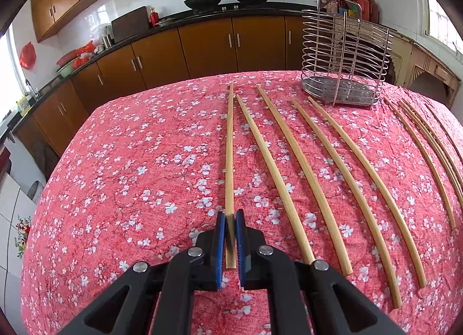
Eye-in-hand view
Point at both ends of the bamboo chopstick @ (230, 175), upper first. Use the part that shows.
(230, 82) and (230, 268)
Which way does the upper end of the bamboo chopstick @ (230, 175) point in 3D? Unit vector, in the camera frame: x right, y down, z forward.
(-0.01, -0.76, 0.65)
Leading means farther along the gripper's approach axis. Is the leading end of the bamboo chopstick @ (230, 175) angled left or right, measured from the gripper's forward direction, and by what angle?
0°.
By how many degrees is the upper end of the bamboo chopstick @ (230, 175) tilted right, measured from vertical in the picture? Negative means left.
0
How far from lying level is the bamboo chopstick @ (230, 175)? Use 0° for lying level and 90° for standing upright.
1°.
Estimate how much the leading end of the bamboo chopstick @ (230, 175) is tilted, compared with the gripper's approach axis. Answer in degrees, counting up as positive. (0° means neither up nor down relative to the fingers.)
36
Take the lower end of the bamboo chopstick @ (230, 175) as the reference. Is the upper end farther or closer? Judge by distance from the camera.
Farther.
